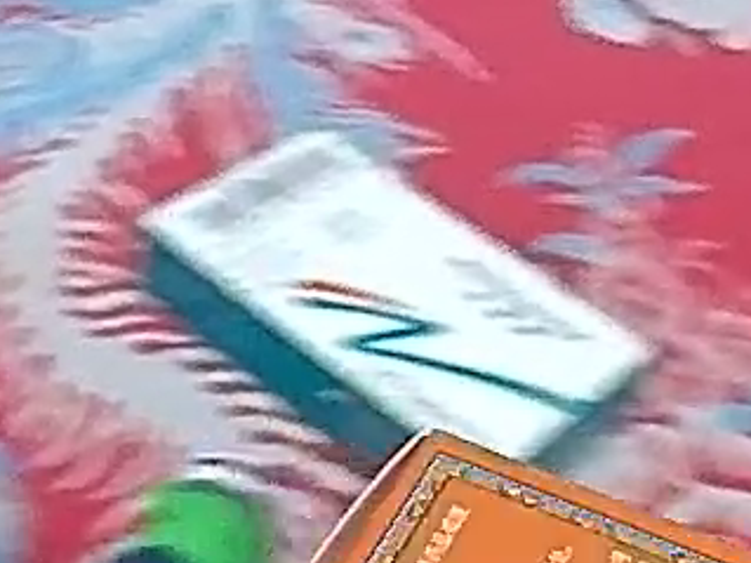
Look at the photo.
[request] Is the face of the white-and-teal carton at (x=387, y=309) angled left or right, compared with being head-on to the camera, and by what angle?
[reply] Right by 11 deg
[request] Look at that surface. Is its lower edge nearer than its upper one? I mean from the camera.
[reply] Yes
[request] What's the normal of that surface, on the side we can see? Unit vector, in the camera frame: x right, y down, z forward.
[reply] x=0.13, y=-0.74, z=-0.66
